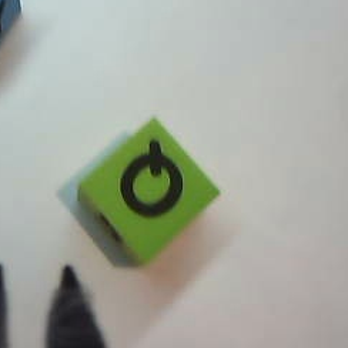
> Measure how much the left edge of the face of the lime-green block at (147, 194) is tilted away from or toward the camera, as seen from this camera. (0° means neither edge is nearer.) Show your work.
Normal (right, down, forward): [0.16, -0.14, -0.98]
Result: Toward by 7 degrees.
